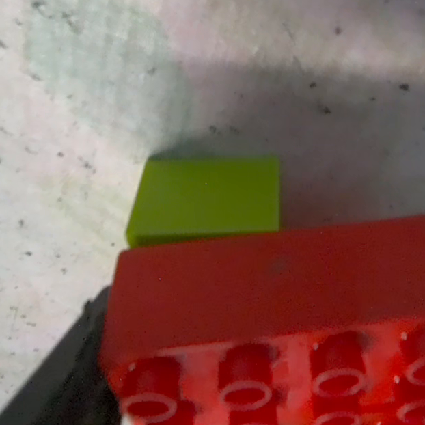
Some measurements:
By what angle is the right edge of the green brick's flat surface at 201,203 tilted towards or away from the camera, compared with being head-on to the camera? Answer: Towards by 6 degrees
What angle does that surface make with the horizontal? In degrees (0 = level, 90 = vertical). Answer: 86 degrees
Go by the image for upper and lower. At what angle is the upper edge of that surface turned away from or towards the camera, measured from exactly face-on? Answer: Away by 42 degrees
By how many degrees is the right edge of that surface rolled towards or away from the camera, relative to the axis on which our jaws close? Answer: Away by 1 degree
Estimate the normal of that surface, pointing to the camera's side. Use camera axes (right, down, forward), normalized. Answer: [-0.06, -0.65, -0.76]
